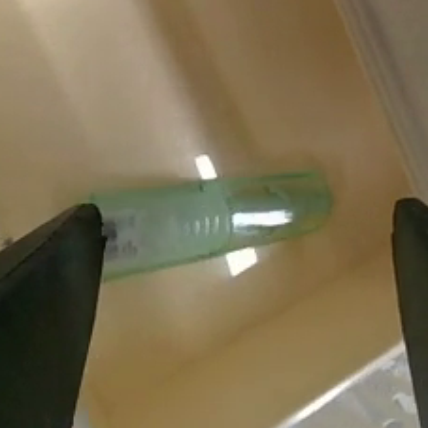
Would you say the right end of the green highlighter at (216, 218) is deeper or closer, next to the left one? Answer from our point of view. deeper
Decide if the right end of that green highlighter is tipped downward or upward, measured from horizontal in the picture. up
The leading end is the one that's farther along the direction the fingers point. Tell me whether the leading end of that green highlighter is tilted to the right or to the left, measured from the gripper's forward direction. right
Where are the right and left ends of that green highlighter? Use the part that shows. (333, 195) and (95, 241)
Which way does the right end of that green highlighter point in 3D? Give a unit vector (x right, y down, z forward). [0.94, -0.17, 0.30]
